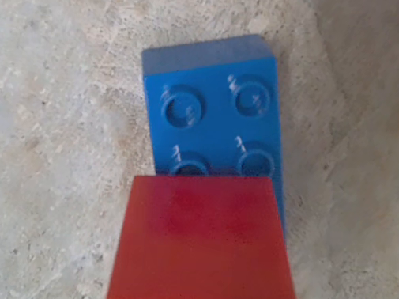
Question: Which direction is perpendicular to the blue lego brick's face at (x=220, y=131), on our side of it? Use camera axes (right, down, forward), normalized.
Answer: x=0.02, y=0.38, z=-0.92

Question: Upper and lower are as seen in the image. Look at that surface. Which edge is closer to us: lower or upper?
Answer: upper

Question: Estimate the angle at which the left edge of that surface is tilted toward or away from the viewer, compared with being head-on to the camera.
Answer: 4 degrees toward

